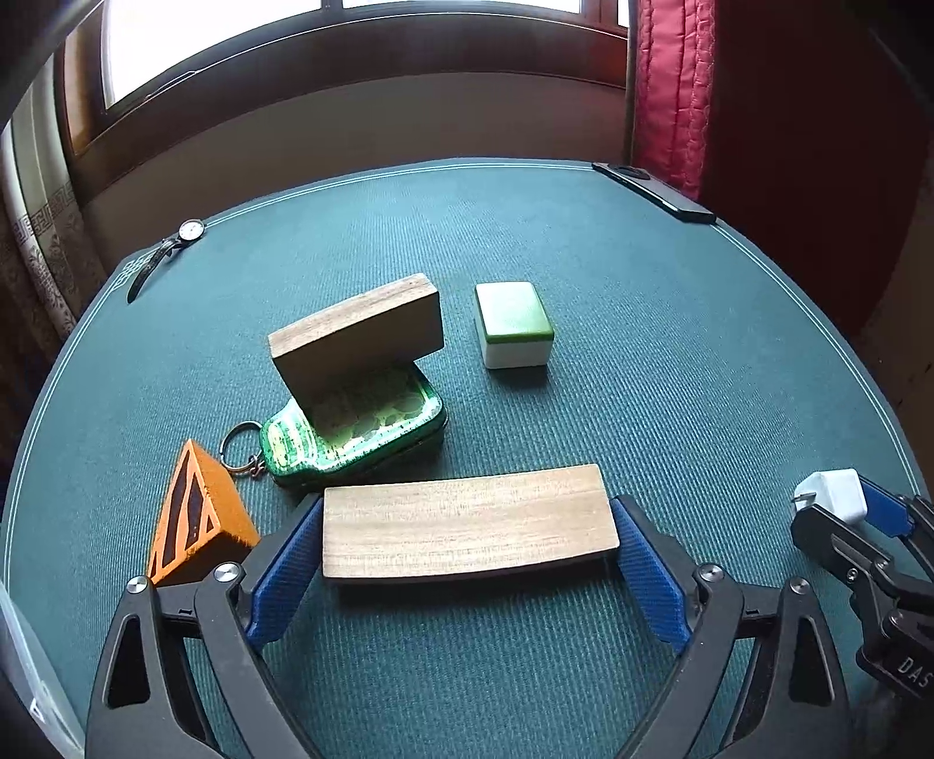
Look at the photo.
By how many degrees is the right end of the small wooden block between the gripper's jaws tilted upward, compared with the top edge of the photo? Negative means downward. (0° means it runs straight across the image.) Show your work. Ends: right column 614, row 509; left column 320, row 531
Result: 4
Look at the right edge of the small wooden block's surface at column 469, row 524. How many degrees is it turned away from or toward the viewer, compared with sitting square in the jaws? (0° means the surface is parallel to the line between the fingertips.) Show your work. Normal (right, down, forward): [0.02, -0.62, -0.78]
Line between the fingertips: [1.00, 0.01, 0.01]
Result: 1 degree away
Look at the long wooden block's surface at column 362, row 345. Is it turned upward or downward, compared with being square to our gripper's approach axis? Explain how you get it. Normal (right, down, forward): [0.52, 0.60, -0.61]
Fingers: [-0.01, -0.22, 0.97]
Result: down
